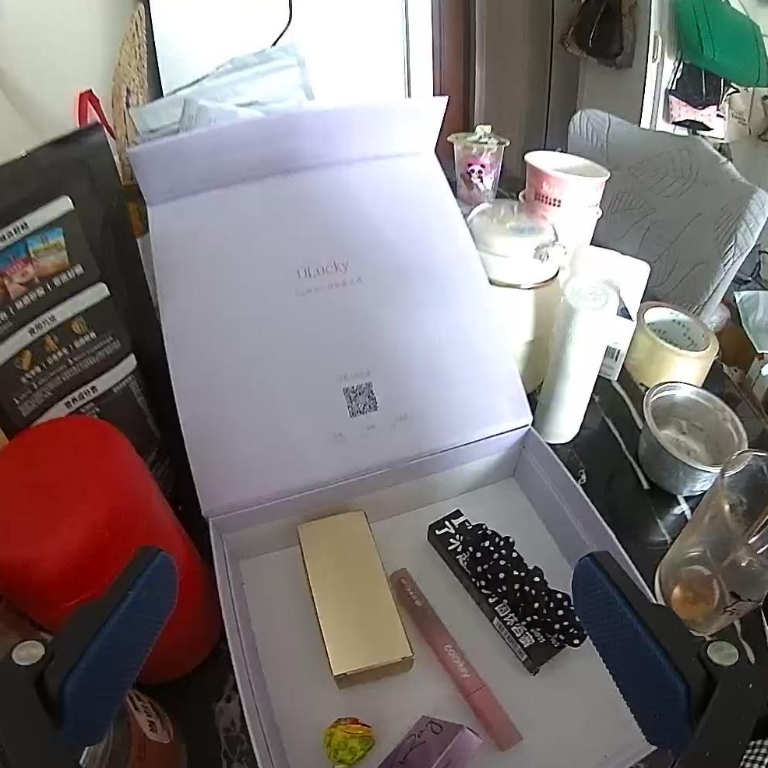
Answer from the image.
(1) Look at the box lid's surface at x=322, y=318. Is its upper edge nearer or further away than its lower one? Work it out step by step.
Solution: Normal (right, down, forward): x=0.18, y=-0.21, z=-0.96
Result: Further away.
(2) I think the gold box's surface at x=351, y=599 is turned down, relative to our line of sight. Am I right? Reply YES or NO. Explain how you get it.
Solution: Normal (right, down, forward): x=0.02, y=-0.75, z=-0.67
Result: NO
